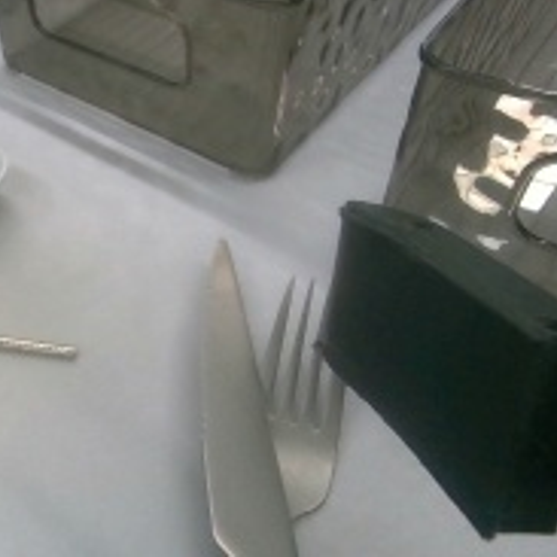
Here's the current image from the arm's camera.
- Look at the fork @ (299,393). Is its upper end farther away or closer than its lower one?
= Farther away
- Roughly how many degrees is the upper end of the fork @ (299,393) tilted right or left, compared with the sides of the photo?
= Left by 8°
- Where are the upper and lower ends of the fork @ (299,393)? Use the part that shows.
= (283,281) and (317,517)
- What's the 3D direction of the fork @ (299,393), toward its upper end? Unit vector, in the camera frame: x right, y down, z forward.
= (-0.09, -0.79, 0.61)
